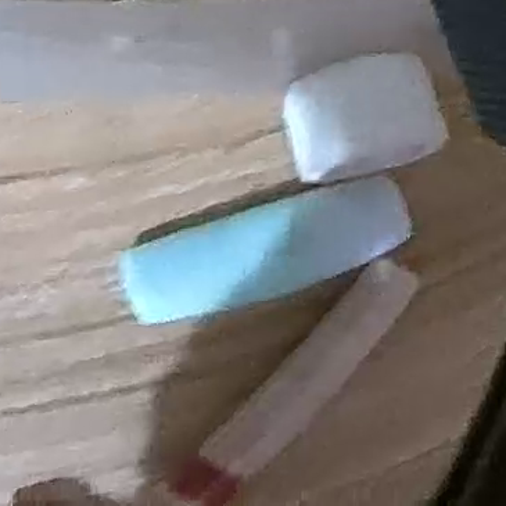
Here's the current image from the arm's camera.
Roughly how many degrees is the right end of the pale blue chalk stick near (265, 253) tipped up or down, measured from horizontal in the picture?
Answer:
up by 18°
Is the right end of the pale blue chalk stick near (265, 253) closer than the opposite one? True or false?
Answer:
false
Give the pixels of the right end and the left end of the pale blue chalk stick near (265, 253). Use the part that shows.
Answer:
(404, 201) and (123, 293)
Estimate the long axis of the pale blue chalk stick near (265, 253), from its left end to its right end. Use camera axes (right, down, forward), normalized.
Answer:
[0.93, -0.32, 0.19]
